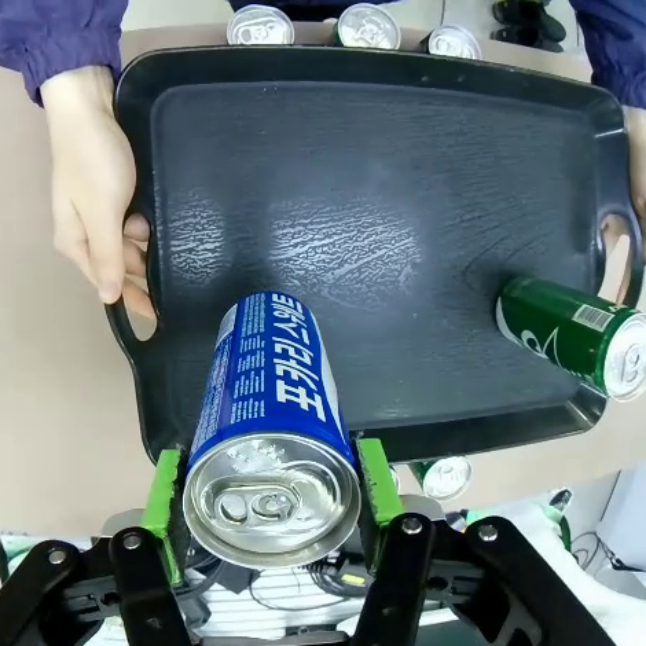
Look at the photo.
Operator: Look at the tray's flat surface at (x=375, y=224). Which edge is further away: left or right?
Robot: the right edge
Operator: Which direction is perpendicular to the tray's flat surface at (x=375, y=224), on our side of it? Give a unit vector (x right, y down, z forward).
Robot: (0.19, 0.24, -0.95)
